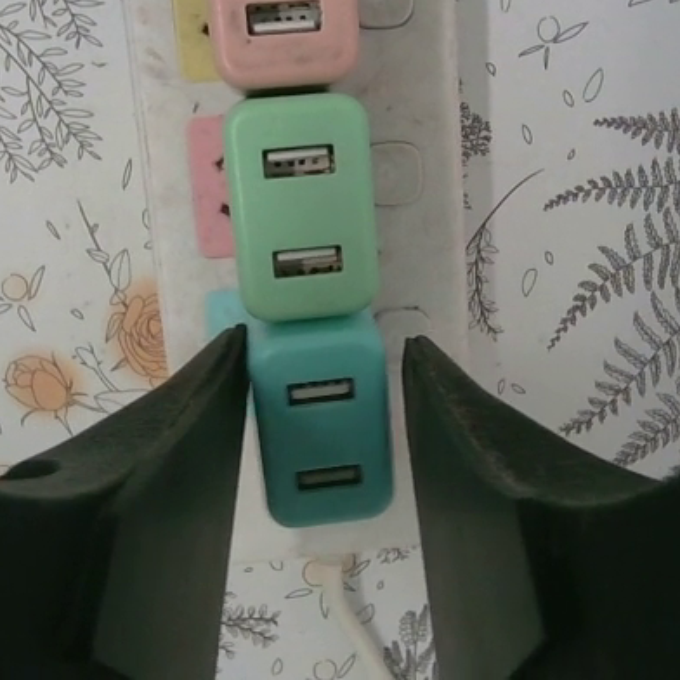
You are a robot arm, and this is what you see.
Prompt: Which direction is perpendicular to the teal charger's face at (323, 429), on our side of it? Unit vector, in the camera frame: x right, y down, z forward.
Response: x=0.07, y=0.31, z=-0.95

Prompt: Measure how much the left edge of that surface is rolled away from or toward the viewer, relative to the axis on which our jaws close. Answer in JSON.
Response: {"direction": "toward", "degrees": 4}

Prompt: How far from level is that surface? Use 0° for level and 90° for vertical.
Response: 1 degree.

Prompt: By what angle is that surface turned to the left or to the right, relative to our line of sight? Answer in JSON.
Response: {"direction": "right", "degrees": 3}

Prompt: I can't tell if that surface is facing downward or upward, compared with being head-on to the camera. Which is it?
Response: Down.

